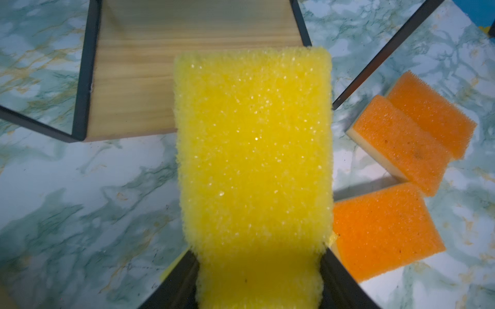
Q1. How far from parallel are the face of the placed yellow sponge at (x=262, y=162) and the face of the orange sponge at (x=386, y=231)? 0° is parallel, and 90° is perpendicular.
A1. 23°.

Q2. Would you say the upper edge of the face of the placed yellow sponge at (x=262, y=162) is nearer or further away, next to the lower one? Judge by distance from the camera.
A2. Nearer.

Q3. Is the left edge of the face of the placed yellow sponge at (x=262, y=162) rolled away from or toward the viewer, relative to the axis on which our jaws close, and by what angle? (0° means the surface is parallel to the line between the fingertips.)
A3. 0°.

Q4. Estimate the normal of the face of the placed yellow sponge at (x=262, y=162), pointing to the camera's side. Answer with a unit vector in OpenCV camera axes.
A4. [-0.05, 0.10, -0.99]

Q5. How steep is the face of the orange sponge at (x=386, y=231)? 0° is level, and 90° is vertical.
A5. 0°.

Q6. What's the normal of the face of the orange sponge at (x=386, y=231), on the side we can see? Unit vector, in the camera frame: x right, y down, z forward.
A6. [0.06, -0.27, -0.96]

